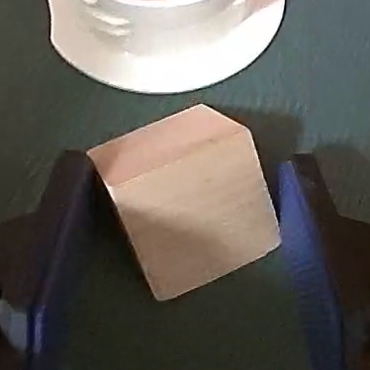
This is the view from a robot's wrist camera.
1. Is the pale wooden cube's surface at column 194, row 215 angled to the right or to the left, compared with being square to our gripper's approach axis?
To the right
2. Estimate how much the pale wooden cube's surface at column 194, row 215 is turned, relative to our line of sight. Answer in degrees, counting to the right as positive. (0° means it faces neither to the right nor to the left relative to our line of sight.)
21
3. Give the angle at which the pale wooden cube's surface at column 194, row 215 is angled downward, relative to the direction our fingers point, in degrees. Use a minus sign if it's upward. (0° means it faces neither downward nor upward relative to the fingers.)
-11
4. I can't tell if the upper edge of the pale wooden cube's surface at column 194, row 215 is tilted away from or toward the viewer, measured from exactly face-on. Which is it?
Toward the viewer
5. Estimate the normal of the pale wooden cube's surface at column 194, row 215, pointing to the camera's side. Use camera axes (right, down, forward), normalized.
[0.31, 0.33, -0.89]
